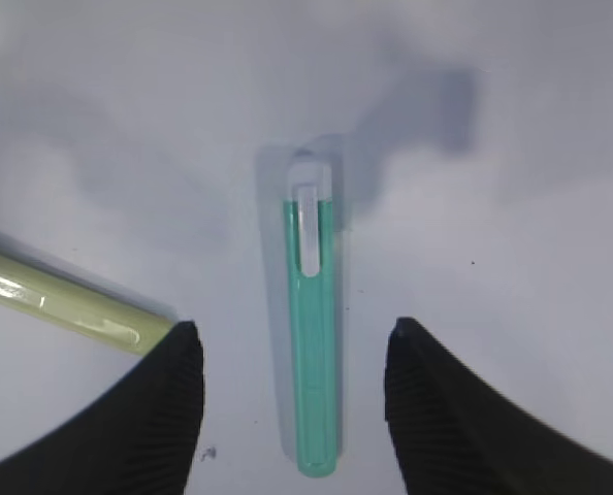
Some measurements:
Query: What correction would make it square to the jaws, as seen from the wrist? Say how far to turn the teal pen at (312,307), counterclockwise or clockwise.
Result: turn it 3 degrees clockwise
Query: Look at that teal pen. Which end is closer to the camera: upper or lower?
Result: the upper end
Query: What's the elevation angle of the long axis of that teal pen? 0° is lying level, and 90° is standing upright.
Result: 3 degrees
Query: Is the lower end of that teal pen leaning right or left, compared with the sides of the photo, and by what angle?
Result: 2 degrees right
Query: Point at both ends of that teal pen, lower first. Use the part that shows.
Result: (317,476) and (307,156)
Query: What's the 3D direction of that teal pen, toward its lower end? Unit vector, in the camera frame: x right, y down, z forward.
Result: [0.03, 0.90, 0.43]
